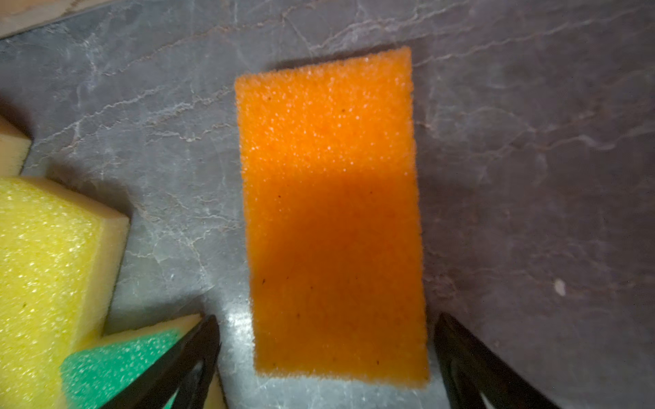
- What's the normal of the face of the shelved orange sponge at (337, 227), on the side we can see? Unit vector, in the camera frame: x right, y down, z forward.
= [-0.17, 0.04, -0.99]
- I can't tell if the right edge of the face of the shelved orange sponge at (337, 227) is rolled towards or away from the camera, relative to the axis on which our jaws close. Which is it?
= Towards the camera
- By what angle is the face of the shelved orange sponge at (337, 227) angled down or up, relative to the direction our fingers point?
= 26° up
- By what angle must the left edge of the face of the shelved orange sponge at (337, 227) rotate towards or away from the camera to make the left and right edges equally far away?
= Turn it 7° towards the camera
